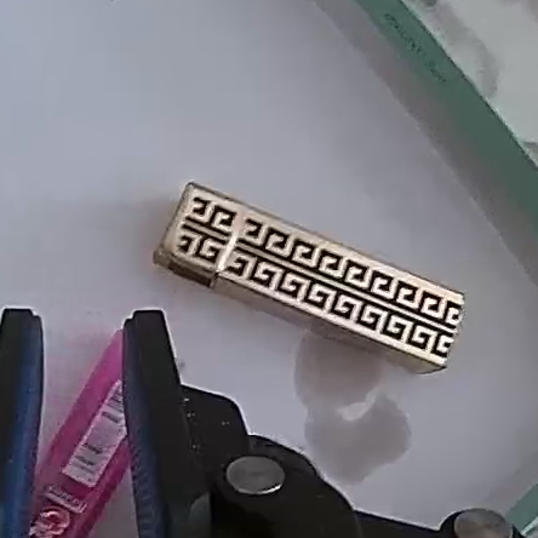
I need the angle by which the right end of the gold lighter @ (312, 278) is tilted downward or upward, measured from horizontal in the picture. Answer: Downward by 22 degrees
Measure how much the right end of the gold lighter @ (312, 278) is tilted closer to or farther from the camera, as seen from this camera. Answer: Farther from the camera by 9 degrees
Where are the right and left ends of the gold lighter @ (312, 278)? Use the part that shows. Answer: (456, 335) and (168, 220)
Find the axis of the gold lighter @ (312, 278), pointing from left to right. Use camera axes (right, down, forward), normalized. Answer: (0.92, 0.38, 0.08)
